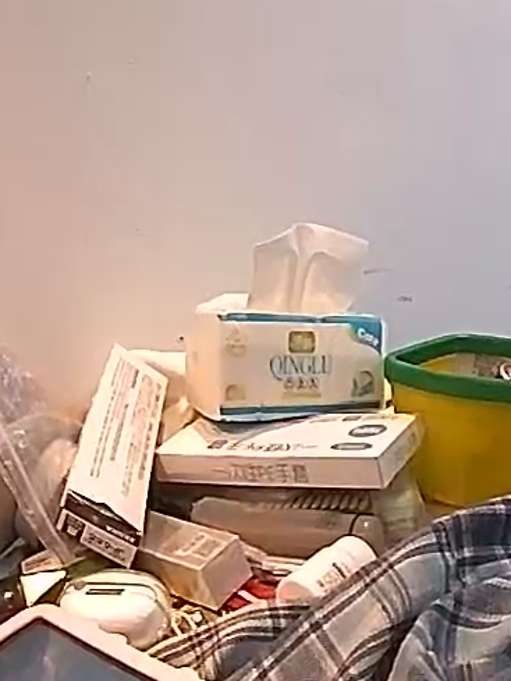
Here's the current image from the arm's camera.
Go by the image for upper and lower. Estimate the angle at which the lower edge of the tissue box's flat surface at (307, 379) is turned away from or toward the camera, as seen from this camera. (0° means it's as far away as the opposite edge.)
away by 2°

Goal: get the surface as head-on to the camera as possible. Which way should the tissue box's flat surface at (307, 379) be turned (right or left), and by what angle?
turn it left by 21°

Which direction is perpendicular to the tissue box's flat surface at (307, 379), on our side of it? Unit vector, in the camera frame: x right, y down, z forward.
x=0.29, y=-0.01, z=-0.96

